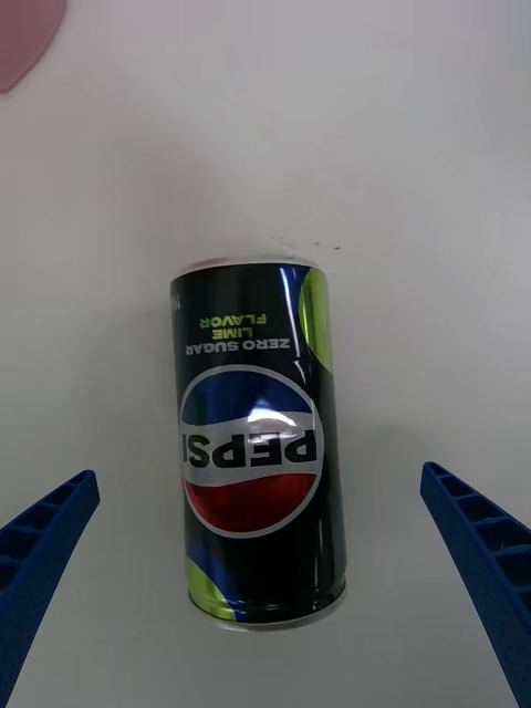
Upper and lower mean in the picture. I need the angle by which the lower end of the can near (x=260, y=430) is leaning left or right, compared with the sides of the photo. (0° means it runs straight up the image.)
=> 2° right
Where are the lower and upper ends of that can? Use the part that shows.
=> (x=268, y=626) and (x=254, y=257)
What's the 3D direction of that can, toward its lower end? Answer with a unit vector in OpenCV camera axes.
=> x=0.04, y=1.00, z=-0.04
